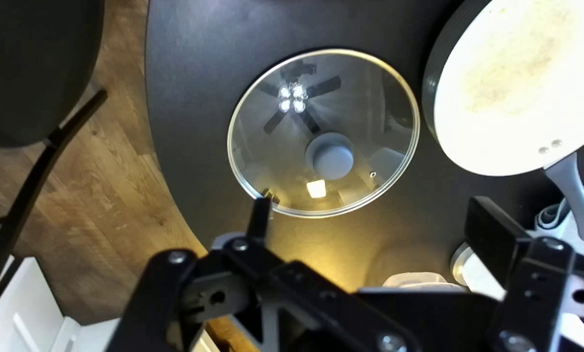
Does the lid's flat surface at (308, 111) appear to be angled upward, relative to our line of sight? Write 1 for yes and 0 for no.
0
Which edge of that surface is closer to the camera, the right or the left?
Left
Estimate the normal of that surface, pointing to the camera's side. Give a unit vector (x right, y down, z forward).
[0.13, 0.60, -0.79]
